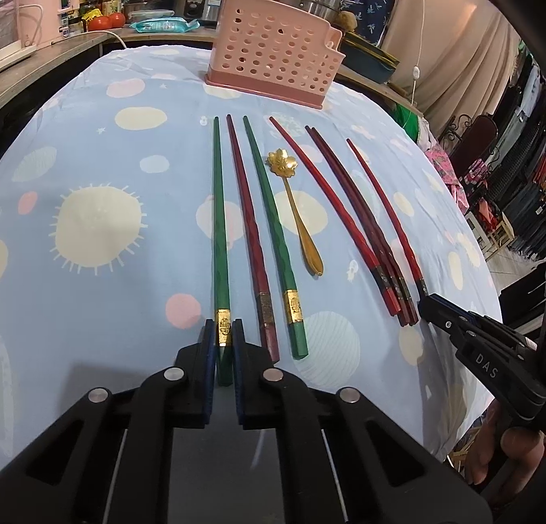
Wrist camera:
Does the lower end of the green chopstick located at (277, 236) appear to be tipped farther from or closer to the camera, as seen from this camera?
closer
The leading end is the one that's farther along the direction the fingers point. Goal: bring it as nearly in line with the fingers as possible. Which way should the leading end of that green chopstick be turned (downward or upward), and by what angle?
turn it 46 degrees down
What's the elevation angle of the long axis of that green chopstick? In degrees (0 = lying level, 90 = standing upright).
0 degrees
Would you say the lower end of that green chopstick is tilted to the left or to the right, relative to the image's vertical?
right
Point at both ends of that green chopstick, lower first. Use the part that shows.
(301, 359) and (244, 116)
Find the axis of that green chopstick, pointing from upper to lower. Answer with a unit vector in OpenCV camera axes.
(0.17, 0.88, -0.45)
